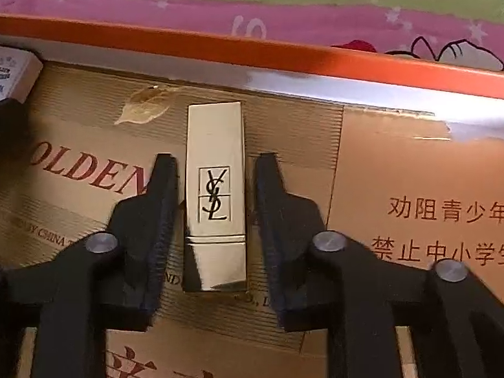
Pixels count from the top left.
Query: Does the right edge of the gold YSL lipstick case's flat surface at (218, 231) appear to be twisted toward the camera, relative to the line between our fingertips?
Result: yep
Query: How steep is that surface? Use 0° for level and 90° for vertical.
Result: 1°
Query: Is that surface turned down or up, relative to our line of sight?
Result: up
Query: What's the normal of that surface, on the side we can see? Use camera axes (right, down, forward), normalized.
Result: [-0.07, -0.24, -0.97]
